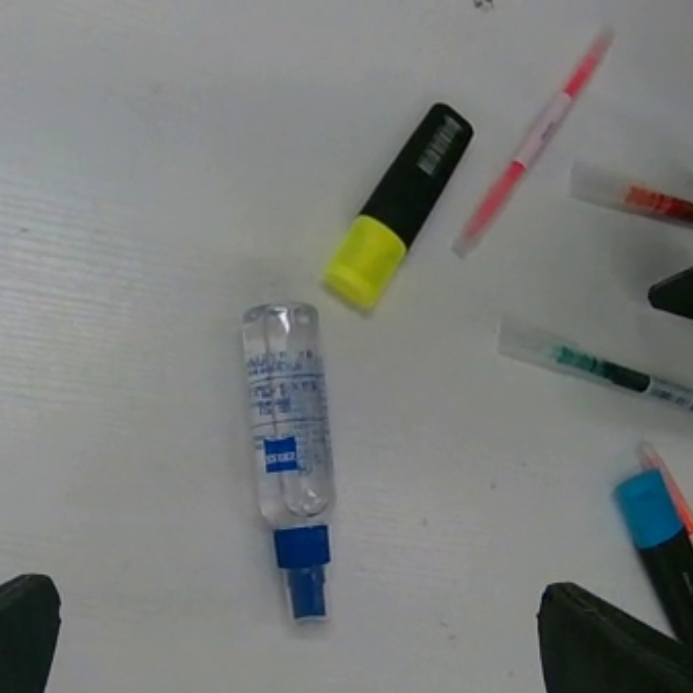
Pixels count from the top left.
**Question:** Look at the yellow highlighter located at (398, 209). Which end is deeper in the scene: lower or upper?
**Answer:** Upper

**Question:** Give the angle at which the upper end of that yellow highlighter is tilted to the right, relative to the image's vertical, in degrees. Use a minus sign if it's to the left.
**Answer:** 33

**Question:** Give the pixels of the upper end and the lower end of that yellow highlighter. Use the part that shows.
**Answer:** (459, 114) and (341, 298)

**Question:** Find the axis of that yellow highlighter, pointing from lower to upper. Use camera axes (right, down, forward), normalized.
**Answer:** [0.49, -0.77, 0.41]

